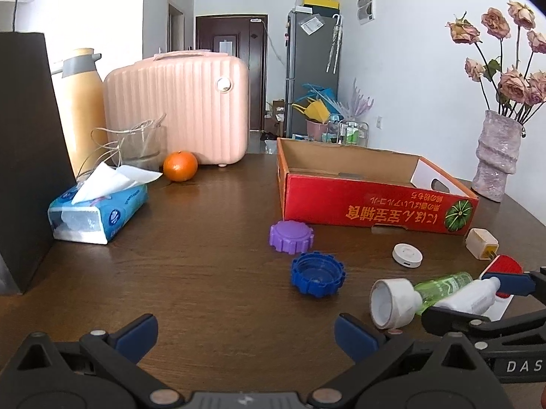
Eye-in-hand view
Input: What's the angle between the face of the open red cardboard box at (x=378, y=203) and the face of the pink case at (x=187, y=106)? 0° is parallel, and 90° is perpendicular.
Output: 4 degrees
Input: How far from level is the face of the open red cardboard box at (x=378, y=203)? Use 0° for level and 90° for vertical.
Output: 88 degrees
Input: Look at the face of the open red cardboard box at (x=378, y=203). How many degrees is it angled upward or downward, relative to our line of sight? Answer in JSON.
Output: {"direction": "down", "degrees": 30}
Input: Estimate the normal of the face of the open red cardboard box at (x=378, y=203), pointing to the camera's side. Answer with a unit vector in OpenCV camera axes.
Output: [0.03, 0.48, -0.88]
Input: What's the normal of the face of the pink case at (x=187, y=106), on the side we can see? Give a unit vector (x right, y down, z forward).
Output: [0.10, 0.45, -0.89]
